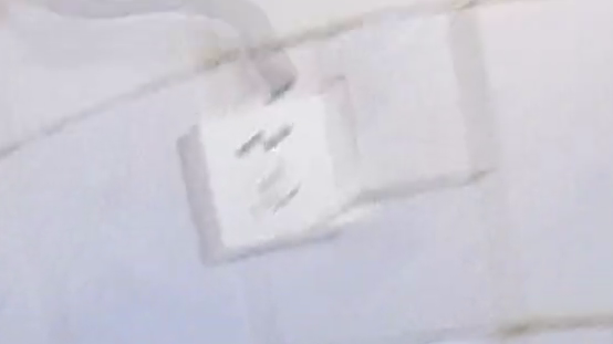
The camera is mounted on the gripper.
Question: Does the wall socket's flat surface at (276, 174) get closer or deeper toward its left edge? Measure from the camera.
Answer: Deeper.

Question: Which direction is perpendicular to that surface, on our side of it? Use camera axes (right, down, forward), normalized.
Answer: x=-0.30, y=0.05, z=-0.95

